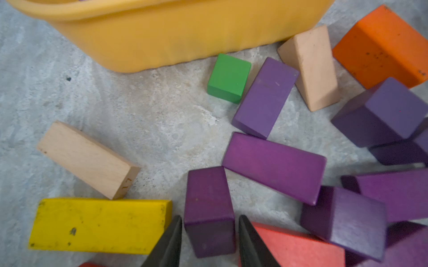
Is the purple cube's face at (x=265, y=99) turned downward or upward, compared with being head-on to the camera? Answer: Upward.
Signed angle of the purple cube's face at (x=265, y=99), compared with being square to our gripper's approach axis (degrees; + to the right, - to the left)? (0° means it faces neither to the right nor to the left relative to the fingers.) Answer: -1
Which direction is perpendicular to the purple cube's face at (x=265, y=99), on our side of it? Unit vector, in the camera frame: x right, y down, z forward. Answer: x=0.01, y=-0.22, z=-0.97
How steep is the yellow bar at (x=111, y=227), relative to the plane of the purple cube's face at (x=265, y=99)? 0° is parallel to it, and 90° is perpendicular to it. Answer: 1°.
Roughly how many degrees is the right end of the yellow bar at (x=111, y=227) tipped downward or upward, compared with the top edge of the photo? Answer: 3° downward.
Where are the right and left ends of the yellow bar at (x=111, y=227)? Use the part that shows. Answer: (x=169, y=230) and (x=29, y=222)
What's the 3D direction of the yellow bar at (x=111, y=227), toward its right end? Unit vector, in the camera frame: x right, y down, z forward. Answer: x=1.00, y=0.02, z=-0.03
